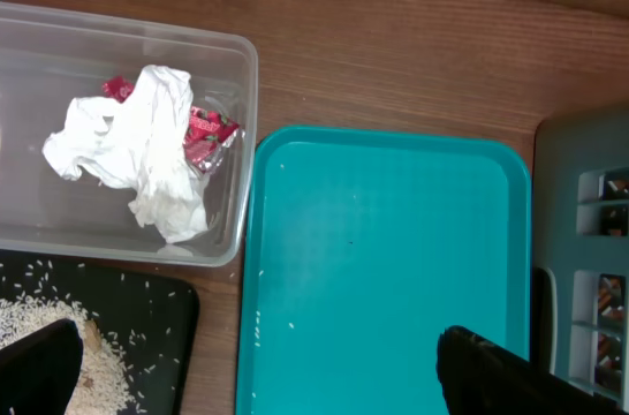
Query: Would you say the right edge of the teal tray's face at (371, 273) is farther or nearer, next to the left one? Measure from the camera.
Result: farther
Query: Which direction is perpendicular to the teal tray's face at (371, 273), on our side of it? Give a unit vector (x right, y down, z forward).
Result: x=0.21, y=-0.07, z=-0.97
